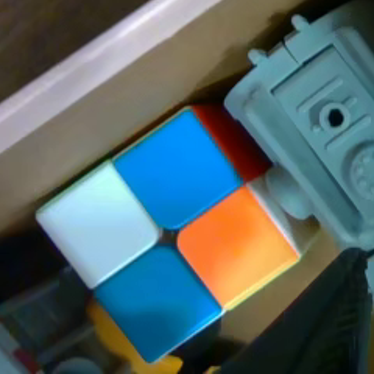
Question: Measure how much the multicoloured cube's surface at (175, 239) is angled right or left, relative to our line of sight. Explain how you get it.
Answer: Normal (right, down, forward): [-0.41, 0.21, -0.89]
Result: 26° left

